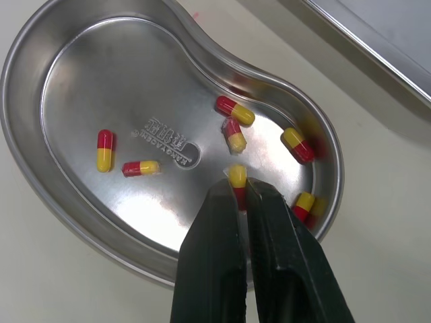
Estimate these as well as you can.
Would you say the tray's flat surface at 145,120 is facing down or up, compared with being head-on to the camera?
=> Up
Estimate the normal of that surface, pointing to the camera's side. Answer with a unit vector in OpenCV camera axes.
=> x=-0.05, y=-0.10, z=-0.99
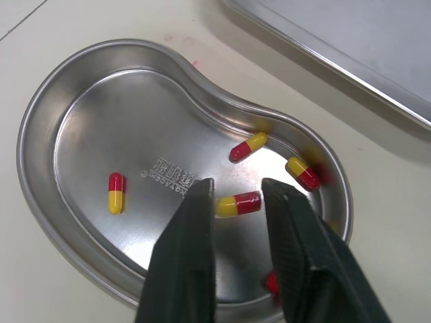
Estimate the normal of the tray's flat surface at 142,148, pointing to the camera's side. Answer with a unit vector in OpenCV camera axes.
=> x=-0.09, y=-0.24, z=-0.97
